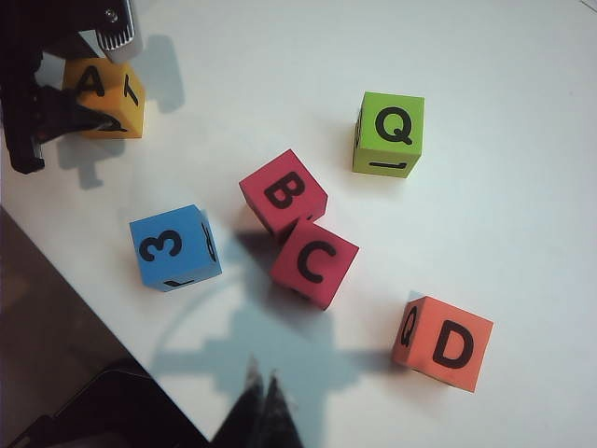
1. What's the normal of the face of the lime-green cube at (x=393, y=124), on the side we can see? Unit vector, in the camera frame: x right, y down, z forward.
(-0.01, -0.26, -0.97)
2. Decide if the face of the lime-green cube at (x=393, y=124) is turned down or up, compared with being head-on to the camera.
Up
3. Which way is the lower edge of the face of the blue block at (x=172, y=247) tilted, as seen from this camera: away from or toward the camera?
Toward
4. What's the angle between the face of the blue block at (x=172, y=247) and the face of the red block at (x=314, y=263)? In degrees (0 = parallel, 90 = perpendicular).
1 degree
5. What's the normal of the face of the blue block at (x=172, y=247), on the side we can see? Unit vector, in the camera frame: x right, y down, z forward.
(-0.01, -0.28, -0.96)
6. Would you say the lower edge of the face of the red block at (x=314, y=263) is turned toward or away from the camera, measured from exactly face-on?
Toward
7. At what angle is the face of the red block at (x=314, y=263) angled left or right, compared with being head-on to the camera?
Right by 2 degrees
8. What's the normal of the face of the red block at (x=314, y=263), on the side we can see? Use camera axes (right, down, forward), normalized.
(0.00, -0.26, -0.97)
